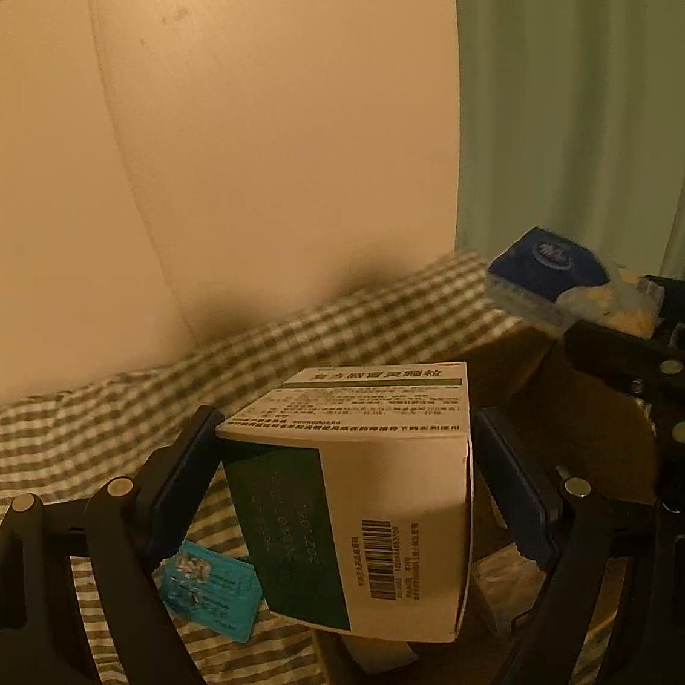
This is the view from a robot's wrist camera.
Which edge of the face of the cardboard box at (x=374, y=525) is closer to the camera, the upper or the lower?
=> upper
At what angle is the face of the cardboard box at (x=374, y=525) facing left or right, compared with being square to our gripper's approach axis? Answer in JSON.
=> {"direction": "left", "degrees": 18}
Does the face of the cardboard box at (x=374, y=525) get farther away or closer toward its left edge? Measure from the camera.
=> farther away
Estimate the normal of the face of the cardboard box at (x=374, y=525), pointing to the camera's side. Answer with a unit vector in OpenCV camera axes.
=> [-0.31, 0.17, -0.94]
